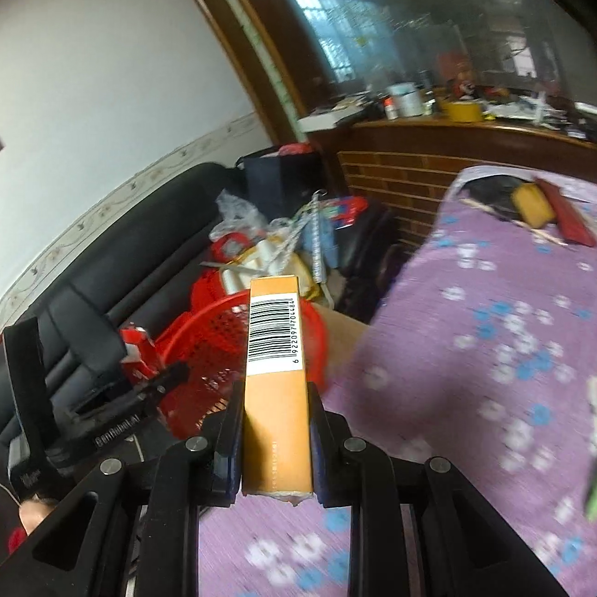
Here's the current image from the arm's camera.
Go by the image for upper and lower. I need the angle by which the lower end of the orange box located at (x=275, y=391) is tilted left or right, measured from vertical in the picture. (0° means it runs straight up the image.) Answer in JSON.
{"direction": "right", "degrees": 1}
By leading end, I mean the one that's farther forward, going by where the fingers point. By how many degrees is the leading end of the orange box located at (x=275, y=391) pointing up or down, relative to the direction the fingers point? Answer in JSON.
{"direction": "up", "degrees": 34}
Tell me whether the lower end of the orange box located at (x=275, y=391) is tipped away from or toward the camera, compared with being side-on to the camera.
Toward
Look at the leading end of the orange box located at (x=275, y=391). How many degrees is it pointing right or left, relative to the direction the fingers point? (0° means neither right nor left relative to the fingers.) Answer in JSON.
{"direction": "left", "degrees": 1}
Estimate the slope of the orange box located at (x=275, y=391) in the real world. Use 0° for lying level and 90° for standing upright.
4 degrees
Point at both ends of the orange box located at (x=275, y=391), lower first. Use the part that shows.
(x=278, y=504) and (x=272, y=276)
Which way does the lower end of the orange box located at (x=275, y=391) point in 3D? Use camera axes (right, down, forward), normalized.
x=0.08, y=0.71, z=-0.70
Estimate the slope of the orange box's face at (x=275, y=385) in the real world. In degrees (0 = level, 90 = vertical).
15 degrees
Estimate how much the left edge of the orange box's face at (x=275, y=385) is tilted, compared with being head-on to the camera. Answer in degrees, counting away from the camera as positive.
6
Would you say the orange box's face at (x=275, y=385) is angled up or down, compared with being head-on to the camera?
Up
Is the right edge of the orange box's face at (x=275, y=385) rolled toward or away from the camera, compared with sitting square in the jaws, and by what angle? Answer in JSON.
{"direction": "toward", "degrees": 6}
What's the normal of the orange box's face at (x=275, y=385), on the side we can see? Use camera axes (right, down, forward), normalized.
x=-0.03, y=-0.70, z=-0.71
